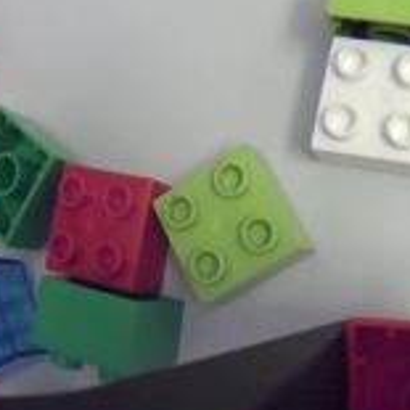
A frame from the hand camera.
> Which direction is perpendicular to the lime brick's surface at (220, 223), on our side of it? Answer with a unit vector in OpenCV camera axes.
(-0.37, -0.12, -0.92)
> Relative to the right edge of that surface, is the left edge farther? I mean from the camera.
yes
